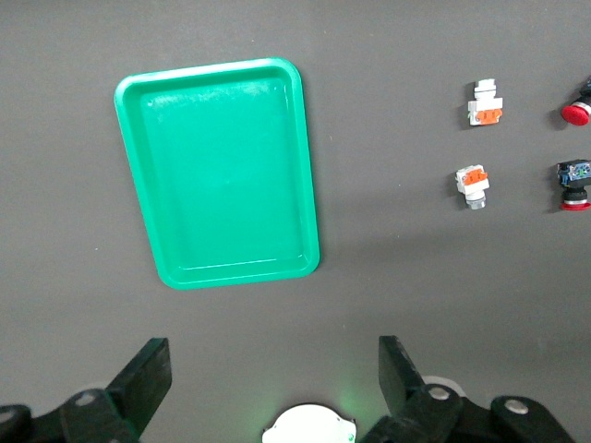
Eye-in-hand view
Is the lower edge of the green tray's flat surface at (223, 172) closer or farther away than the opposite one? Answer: Farther away
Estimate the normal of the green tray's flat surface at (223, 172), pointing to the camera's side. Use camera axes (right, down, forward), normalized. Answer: x=0.00, y=0.30, z=-0.95
